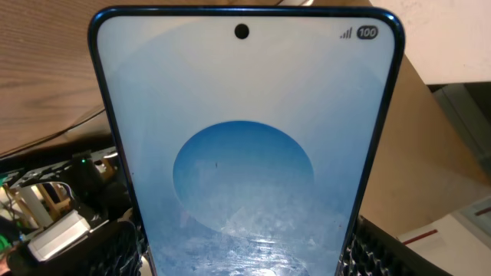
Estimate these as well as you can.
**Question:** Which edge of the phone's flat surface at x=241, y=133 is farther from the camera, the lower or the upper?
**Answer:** lower

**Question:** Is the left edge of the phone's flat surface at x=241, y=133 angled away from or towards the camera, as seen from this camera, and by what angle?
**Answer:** away by 4 degrees

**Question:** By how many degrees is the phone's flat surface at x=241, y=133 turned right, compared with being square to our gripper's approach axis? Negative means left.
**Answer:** -2

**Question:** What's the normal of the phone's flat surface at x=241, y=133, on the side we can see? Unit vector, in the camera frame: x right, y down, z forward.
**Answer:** x=-0.04, y=0.43, z=-0.90

